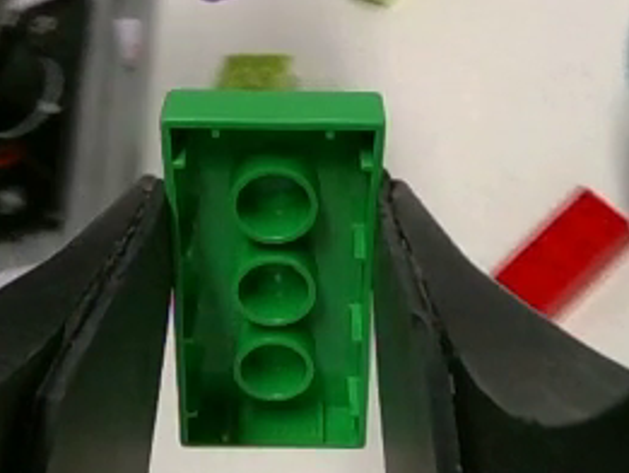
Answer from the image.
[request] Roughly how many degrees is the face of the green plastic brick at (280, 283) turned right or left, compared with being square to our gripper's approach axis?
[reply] 2 degrees right
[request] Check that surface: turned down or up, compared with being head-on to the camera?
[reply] Down
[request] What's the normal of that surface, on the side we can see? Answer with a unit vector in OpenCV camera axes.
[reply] [0.02, 0.51, -0.86]
